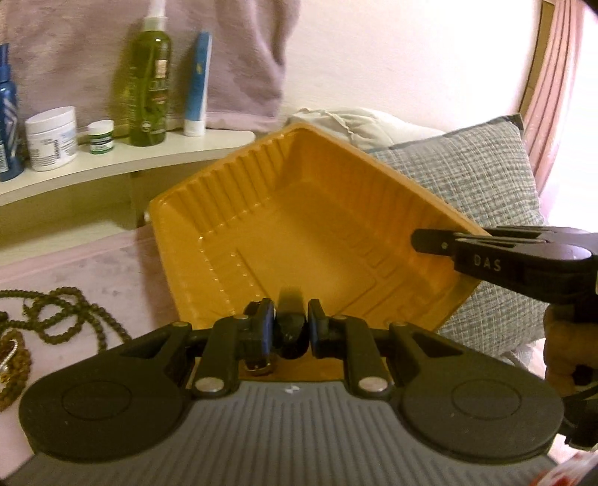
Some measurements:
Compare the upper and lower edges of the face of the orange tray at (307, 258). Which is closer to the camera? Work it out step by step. Normal (right, down, forward): [-0.18, -0.62, -0.76]
Result: lower
